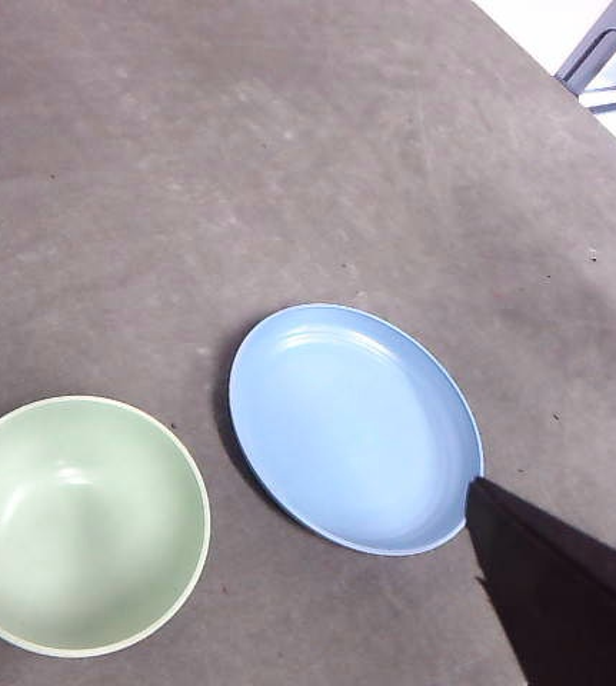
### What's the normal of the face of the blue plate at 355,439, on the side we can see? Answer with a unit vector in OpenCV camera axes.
(0.40, -0.57, -0.72)

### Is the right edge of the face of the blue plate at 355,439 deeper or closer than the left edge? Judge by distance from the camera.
Deeper

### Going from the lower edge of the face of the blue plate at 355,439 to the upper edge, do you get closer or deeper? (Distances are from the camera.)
Deeper

